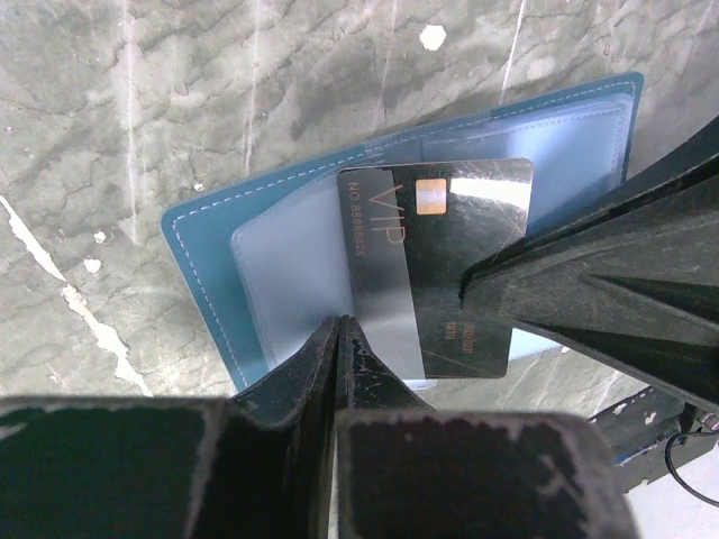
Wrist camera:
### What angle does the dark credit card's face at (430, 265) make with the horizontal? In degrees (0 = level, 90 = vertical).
22 degrees

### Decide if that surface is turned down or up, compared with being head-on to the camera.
down

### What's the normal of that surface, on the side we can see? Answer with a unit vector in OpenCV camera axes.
(-0.04, 0.51, -0.86)

